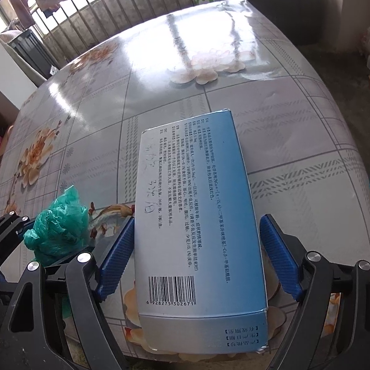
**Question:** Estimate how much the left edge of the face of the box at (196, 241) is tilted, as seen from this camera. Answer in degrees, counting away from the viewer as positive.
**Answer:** 14

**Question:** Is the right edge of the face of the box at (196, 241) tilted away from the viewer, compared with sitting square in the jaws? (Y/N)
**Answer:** N

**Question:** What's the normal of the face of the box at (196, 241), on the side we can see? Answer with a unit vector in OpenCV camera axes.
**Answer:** x=-0.30, y=-0.40, z=-0.87

